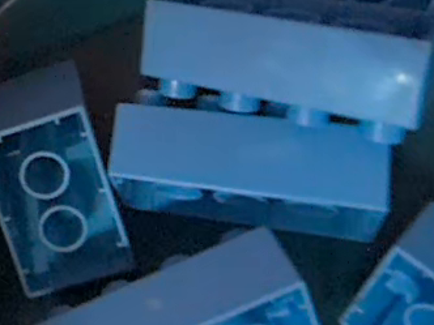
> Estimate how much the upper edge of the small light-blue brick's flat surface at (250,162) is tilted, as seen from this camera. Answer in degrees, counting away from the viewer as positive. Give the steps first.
Normal (right, down, forward): [-0.01, -0.29, -0.96]
Result: 17
